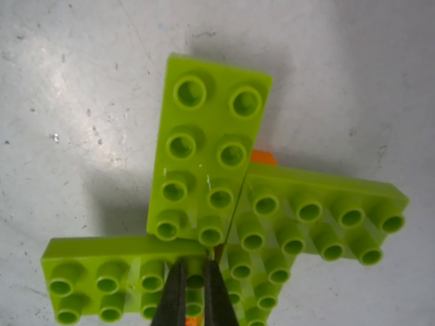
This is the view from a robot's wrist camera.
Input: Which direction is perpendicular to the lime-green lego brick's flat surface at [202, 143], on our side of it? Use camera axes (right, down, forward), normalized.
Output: (0.13, 0.47, -0.87)
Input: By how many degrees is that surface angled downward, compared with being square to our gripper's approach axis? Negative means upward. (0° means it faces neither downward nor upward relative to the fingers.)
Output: -4
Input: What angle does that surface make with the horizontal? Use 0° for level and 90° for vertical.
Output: 3 deg
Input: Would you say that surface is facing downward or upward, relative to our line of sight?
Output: downward
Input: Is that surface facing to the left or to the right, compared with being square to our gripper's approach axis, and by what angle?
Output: to the right by 4 deg
